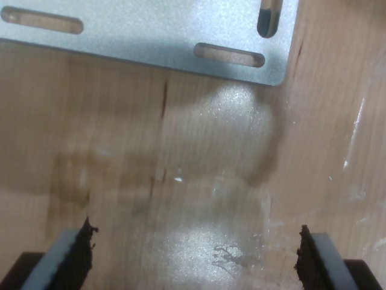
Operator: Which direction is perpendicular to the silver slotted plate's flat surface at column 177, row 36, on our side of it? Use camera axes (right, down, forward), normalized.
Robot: (0.10, 0.18, -0.98)
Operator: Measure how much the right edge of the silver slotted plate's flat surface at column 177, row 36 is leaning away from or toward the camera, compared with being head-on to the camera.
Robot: 4 degrees away.
